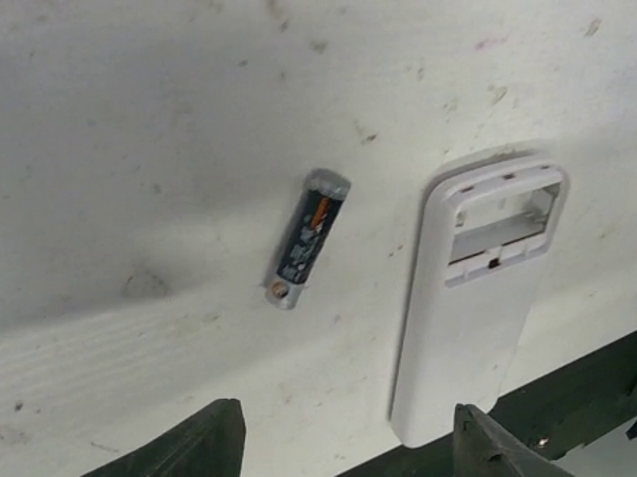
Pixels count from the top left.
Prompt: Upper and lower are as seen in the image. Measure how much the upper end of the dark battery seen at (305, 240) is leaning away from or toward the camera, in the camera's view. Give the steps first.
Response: Ends: upper (335, 172); lower (276, 306)
Axis, lower to upper (right, down, forward): x=0.39, y=-0.85, z=-0.36
Result: toward the camera by 22 degrees

